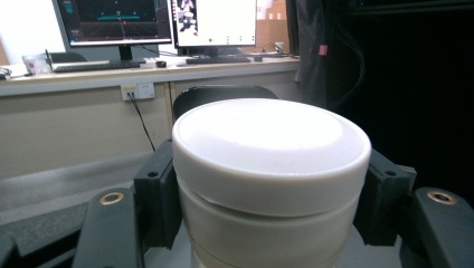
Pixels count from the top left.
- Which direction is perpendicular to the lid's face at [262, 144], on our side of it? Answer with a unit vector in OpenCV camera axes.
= [0.03, -0.88, -0.47]
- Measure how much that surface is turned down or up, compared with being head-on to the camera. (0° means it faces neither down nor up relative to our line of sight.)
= Up by 60°.
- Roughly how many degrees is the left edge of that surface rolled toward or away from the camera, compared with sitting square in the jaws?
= Toward by 1°.
